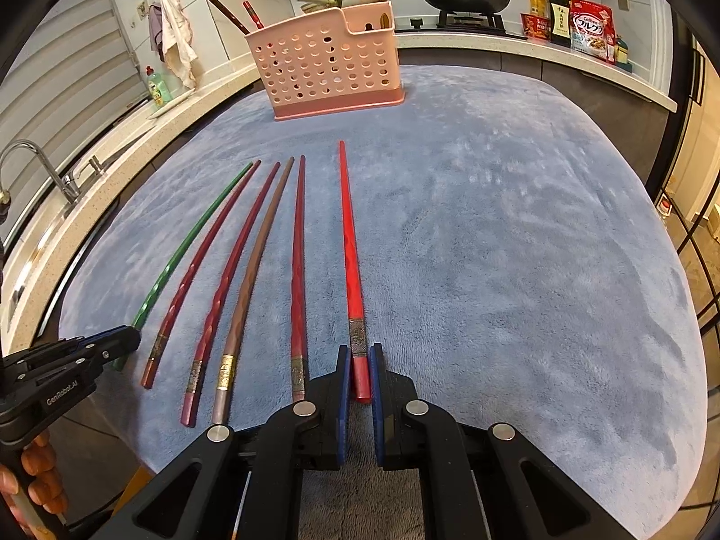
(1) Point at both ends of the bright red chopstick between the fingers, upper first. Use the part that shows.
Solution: <341, 140> and <364, 403>
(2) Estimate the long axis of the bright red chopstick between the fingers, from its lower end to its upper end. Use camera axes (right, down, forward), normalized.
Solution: (-0.08, -0.77, 0.64)
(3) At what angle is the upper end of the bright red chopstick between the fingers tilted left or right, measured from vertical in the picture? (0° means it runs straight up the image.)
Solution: left by 5 degrees
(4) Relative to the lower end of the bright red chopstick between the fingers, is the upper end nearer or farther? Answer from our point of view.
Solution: farther
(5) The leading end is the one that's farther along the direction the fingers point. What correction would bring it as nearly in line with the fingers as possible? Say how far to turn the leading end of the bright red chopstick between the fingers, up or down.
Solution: turn it down by 39 degrees
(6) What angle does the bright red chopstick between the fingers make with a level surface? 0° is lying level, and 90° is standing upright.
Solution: 2 degrees
